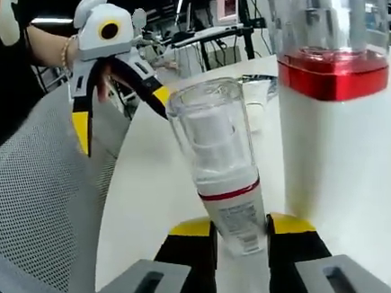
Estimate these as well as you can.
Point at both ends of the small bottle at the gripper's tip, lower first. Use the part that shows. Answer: (253, 253) and (198, 83)
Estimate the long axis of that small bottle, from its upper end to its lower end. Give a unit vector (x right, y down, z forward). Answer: x=0.31, y=0.85, z=0.42
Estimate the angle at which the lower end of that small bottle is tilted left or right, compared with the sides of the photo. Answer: Right by 18 deg
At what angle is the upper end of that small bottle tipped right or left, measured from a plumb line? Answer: Right by 1 deg
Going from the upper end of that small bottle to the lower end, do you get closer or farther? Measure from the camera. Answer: Farther
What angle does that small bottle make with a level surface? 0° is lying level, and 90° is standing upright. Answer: 82 deg
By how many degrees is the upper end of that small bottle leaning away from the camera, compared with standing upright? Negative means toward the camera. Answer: 8
